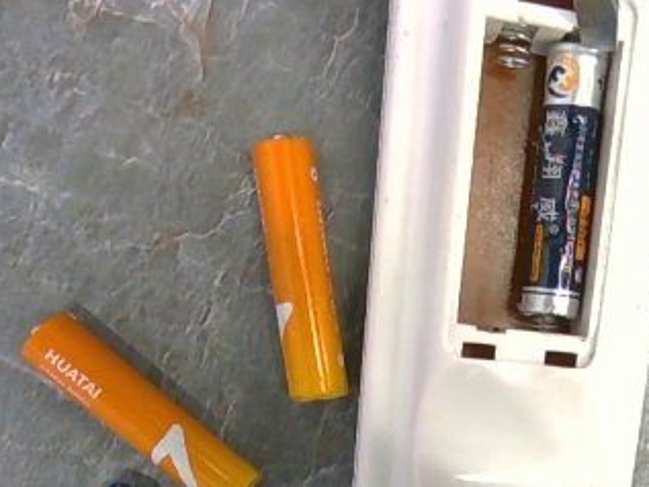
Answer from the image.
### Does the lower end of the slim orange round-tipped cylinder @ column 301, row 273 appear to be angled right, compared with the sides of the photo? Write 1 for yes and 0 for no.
1

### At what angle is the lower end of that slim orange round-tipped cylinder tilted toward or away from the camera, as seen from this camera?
Toward by 2°.

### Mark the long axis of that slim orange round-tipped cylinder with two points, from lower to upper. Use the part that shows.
column 322, row 399 and column 279, row 137

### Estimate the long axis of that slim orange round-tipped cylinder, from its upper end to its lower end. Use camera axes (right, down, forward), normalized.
(0.13, 0.99, -0.07)

